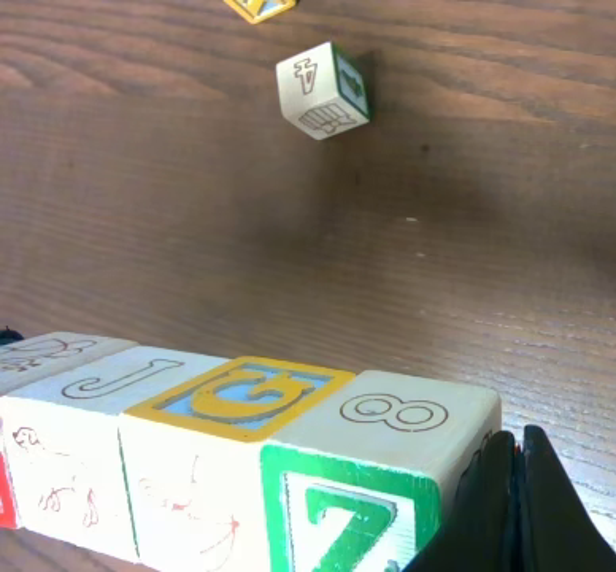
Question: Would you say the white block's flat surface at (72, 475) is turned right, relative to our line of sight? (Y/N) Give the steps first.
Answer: Normal (right, down, forward): x=-0.61, y=0.15, z=-0.77
Result: N

